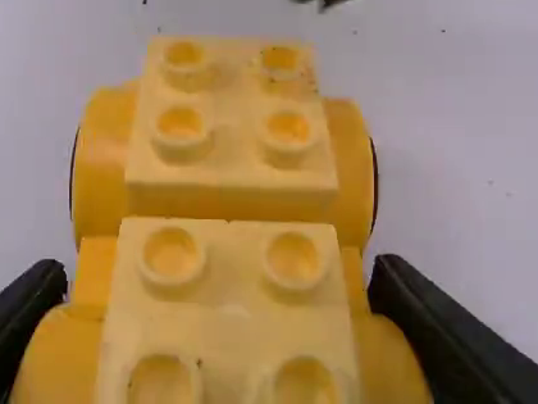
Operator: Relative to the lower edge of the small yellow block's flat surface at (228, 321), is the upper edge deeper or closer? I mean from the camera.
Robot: Deeper.
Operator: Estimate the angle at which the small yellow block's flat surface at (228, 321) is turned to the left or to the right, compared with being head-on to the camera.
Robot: To the right by 3°.
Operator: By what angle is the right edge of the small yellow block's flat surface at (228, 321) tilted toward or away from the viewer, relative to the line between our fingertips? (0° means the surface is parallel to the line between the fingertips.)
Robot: Away from the viewer by 3°.
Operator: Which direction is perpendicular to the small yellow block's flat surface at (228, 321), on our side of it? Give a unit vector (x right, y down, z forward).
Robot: [0.11, -0.55, -0.83]
